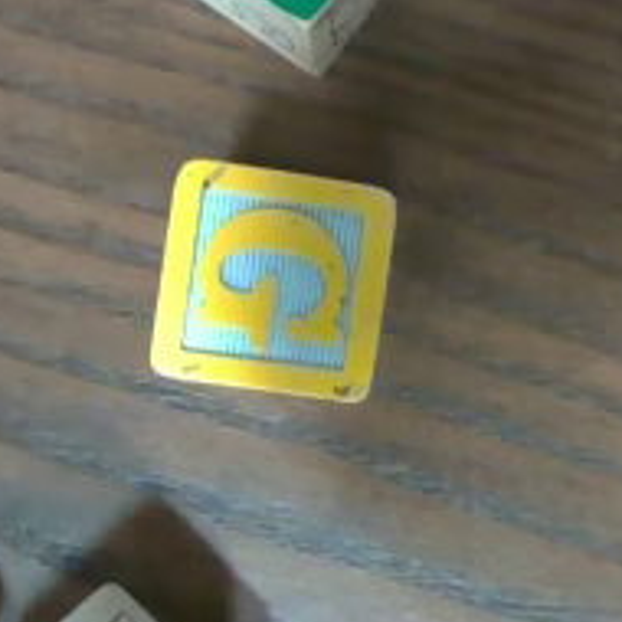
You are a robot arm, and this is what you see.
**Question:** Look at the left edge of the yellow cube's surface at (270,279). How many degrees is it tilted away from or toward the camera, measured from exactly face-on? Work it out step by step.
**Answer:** Normal (right, down, forward): (-0.07, -0.01, -1.00)
Result: away by 6 degrees

